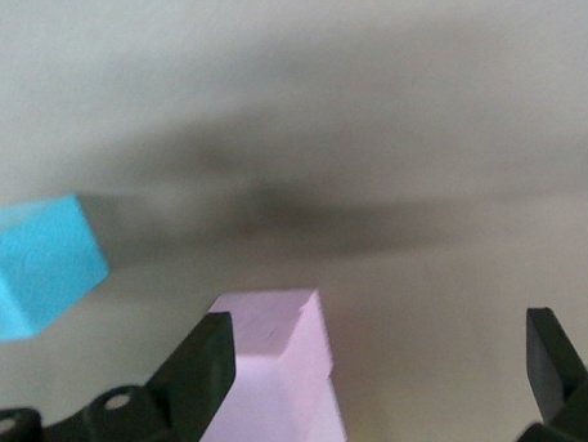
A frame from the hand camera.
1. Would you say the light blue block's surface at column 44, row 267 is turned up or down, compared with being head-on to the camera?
up
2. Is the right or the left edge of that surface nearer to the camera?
left
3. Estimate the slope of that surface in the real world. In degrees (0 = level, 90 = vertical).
81 degrees
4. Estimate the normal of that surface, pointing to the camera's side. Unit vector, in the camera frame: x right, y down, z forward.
[0.93, -0.23, -0.29]
